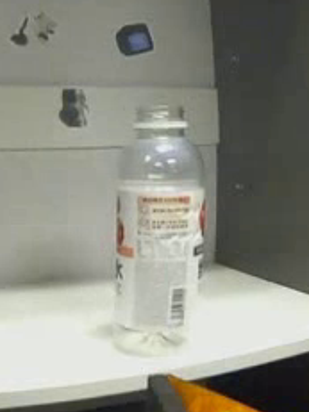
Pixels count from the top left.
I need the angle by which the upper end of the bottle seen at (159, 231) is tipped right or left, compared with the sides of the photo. 2° right
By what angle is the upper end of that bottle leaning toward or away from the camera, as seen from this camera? 7° toward
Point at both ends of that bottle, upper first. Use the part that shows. (161, 106) and (151, 355)
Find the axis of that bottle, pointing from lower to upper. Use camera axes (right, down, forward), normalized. [0.02, -1.00, -0.07]
